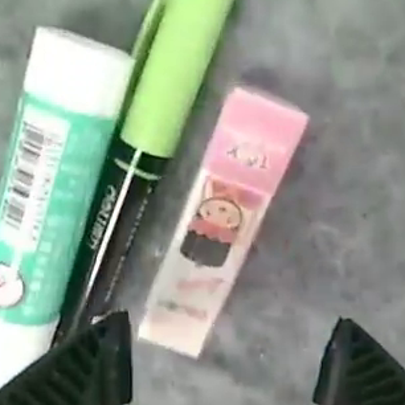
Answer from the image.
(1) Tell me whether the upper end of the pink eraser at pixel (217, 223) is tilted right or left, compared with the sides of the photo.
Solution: Right.
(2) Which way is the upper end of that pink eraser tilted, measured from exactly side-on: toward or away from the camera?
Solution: Toward the camera.
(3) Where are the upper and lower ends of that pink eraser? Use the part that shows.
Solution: (268, 94) and (168, 349)
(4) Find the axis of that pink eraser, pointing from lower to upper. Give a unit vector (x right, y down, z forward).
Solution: [0.34, -0.90, -0.26]
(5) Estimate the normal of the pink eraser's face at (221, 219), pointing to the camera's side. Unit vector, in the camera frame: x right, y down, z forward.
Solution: [0.02, 0.28, -0.96]
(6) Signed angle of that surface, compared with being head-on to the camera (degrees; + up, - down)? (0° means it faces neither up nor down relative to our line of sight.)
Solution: -18
